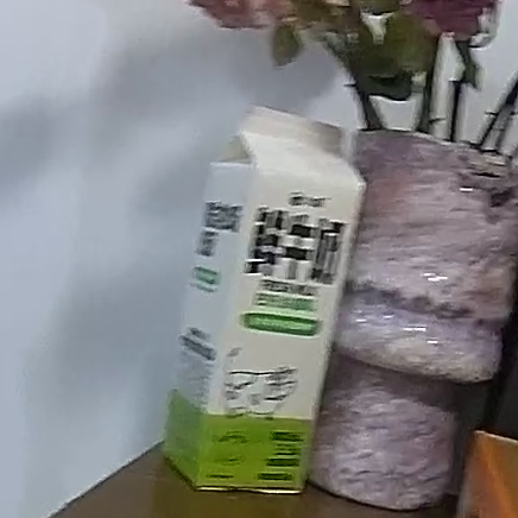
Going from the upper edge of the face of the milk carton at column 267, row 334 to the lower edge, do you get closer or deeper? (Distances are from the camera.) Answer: Deeper.
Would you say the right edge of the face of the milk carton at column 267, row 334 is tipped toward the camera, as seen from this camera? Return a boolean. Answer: False
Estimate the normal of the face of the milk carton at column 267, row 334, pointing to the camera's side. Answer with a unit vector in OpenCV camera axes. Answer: (0.38, 0.11, -0.92)
